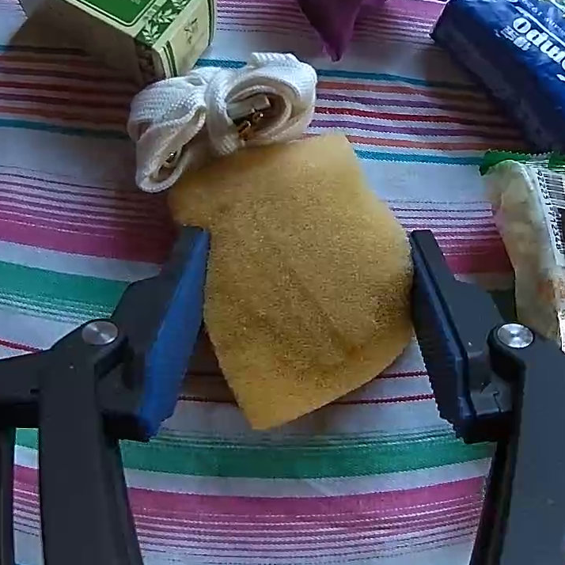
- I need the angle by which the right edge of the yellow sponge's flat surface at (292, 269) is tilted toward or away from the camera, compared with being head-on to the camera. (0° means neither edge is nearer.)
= Toward by 7 degrees
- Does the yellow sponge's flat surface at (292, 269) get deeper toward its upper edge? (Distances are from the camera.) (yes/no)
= Yes
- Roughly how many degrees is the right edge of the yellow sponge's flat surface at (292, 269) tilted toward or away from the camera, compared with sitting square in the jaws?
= Toward by 5 degrees
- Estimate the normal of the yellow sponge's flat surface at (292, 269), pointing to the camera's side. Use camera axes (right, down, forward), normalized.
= [-0.13, -0.13, -0.98]
